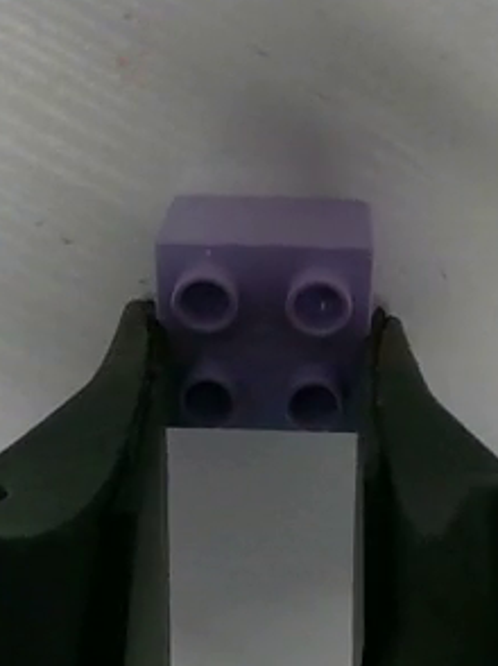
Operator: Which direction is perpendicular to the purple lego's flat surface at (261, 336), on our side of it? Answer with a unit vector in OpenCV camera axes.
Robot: (-0.08, 0.44, -0.89)
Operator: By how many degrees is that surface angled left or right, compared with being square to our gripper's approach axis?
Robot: 0°
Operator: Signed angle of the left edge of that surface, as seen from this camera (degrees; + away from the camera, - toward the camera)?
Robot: 4
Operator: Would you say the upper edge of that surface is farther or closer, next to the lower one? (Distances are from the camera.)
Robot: closer
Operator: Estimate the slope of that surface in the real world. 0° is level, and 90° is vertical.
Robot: 2°
